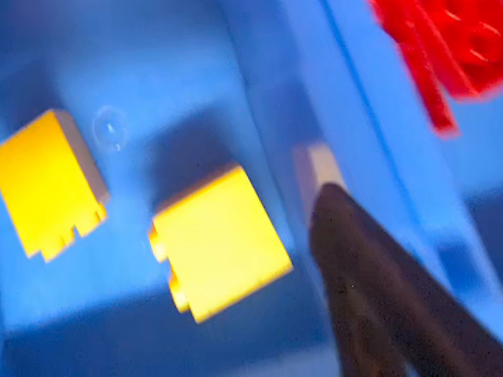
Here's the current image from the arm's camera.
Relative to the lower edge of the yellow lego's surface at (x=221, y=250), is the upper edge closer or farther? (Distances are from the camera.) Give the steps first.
Normal (right, down, forward): x=0.11, y=0.10, z=-0.99
Result: closer
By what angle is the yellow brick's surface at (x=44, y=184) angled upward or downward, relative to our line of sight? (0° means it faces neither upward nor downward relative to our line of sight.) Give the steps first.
Normal (right, down, forward): x=0.14, y=0.13, z=-0.98
Result: 7° down
